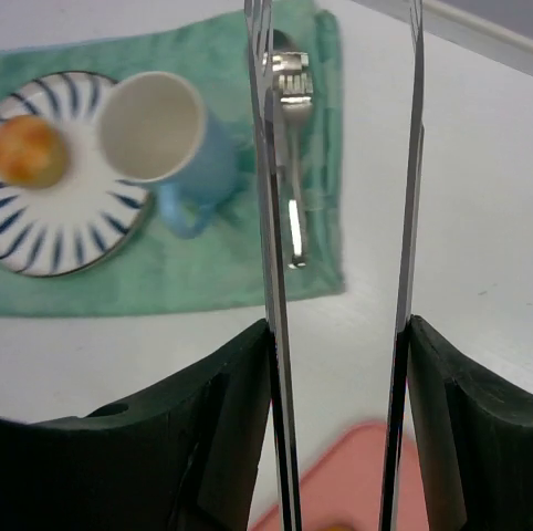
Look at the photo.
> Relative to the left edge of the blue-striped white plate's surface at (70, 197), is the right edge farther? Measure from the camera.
no
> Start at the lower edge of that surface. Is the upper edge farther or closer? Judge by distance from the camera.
farther
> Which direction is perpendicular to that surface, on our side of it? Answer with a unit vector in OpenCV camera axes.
x=-0.31, y=-0.15, z=-0.94
